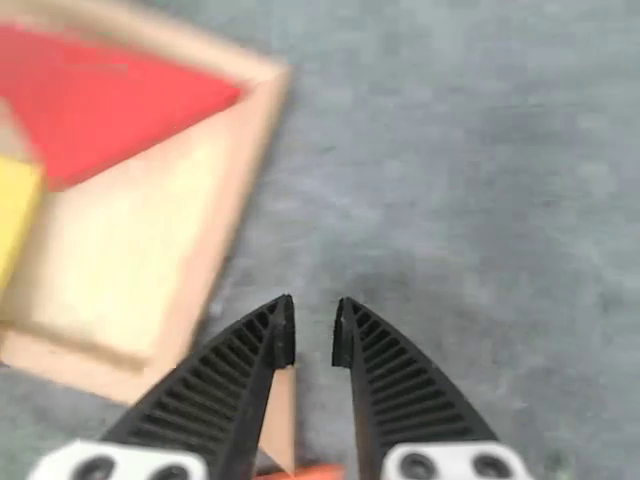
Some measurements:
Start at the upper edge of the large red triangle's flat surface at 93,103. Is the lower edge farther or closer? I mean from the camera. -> Closer
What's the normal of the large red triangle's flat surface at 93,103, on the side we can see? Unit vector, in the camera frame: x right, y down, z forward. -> [0.11, -0.11, -0.99]
